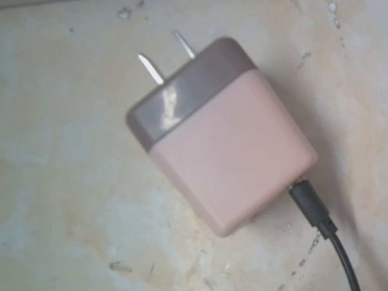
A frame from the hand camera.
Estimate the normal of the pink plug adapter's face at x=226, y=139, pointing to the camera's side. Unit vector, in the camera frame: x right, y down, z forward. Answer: (-0.37, -0.03, -0.93)
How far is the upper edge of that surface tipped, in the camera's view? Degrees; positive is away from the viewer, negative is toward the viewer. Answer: 3
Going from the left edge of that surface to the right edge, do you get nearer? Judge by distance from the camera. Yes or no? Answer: yes
